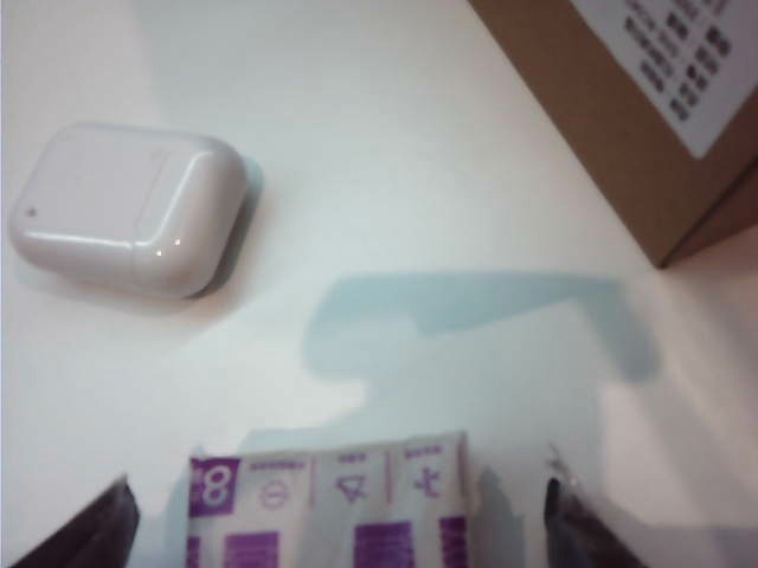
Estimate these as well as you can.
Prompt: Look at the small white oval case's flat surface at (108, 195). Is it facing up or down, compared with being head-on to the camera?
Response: Up.

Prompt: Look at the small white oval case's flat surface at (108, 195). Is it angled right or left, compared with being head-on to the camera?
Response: Left.

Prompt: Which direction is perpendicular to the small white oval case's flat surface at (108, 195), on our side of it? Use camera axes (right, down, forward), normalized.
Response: (-0.10, -0.33, -0.94)

